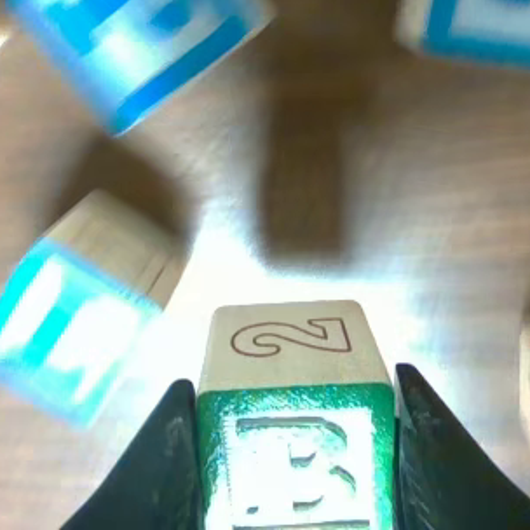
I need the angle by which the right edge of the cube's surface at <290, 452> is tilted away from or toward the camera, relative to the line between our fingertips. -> away by 1 degree
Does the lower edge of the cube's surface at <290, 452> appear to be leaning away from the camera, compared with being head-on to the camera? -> yes
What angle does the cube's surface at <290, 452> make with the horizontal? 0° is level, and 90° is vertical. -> 13 degrees
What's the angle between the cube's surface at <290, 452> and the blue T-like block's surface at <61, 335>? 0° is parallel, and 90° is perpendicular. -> 10 degrees
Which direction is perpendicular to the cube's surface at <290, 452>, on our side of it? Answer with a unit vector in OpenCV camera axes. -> [-0.01, 0.24, -0.97]
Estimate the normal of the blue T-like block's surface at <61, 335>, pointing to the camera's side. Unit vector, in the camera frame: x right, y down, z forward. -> [-0.07, 0.40, -0.91]
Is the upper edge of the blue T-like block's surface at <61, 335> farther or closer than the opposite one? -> closer
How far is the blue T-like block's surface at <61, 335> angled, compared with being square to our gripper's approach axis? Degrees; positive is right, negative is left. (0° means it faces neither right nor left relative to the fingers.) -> -2
